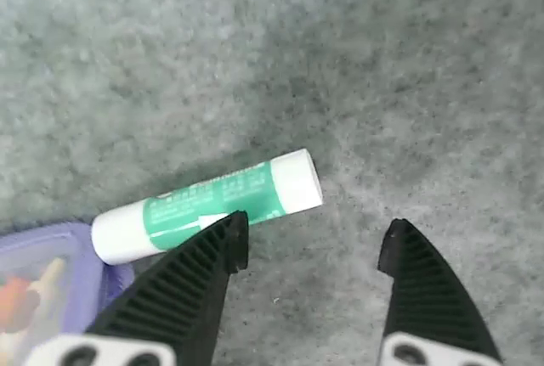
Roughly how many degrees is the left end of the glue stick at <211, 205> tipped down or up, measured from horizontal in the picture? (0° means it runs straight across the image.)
down by 18 degrees
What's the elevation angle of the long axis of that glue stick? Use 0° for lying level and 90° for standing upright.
1 degree
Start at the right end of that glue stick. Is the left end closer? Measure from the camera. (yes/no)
no
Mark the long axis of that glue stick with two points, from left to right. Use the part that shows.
<93, 244> and <315, 171>
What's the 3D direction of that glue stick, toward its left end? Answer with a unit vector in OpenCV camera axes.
(-0.92, 0.31, 0.23)
